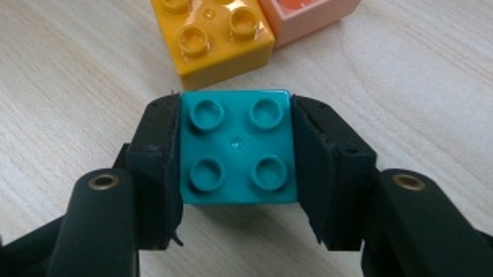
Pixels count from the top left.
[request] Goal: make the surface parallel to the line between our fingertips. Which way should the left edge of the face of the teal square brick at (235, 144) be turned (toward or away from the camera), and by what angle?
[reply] Turn it away from the camera by 1°.
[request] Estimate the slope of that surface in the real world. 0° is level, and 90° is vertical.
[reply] 5°.
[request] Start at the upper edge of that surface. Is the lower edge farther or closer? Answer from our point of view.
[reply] Closer.
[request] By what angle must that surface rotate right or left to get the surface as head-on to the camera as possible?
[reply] Turn it left by 6°.
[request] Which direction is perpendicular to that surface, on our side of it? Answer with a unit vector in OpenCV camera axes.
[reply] x=0.14, y=-0.17, z=-0.98
